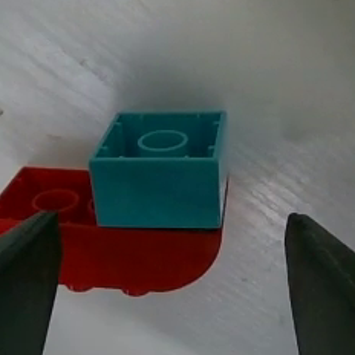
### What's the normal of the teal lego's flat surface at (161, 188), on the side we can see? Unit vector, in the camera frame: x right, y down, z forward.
(-0.16, 0.40, -0.90)

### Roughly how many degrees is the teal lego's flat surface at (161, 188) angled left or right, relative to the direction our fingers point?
8 deg left

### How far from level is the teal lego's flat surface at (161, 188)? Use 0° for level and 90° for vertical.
4 deg

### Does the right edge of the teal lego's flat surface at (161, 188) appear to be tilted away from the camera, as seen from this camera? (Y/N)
N

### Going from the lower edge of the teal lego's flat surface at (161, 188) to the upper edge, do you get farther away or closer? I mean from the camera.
closer

